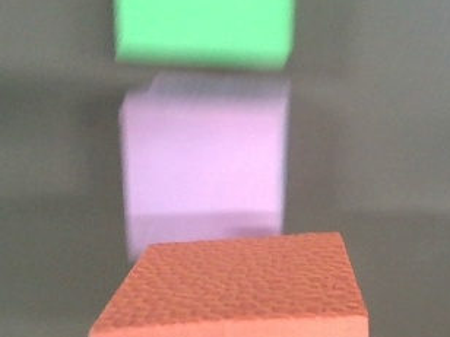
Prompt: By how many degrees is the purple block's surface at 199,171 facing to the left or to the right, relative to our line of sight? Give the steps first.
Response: Normal (right, down, forward): (-0.11, 0.33, -0.94)
Result: 9 degrees left.

